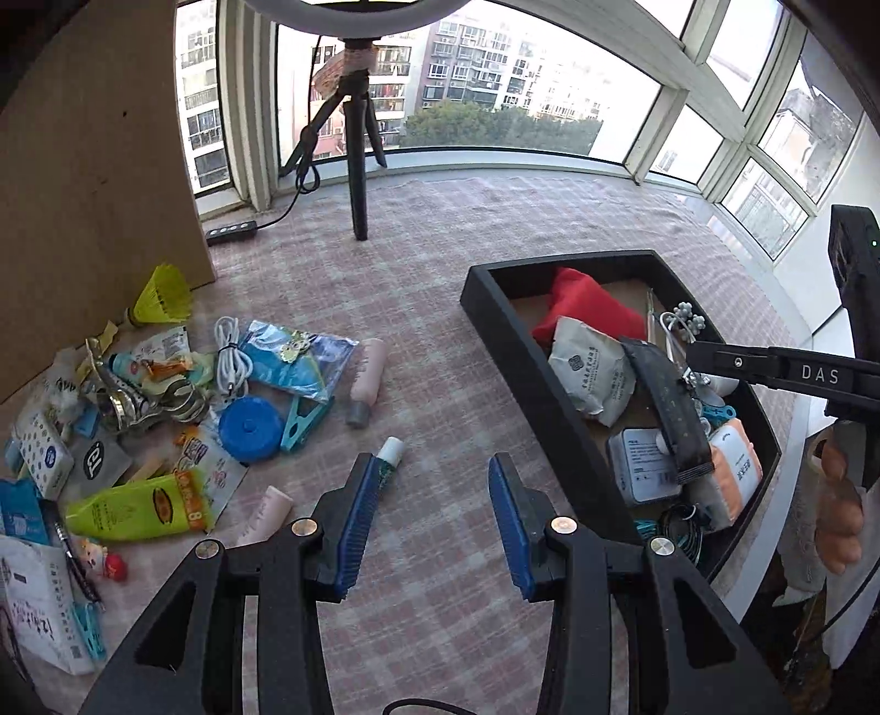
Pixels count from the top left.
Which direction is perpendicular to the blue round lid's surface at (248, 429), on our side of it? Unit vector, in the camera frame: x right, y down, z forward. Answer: (0.29, -0.56, -0.77)
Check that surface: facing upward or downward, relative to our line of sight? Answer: up
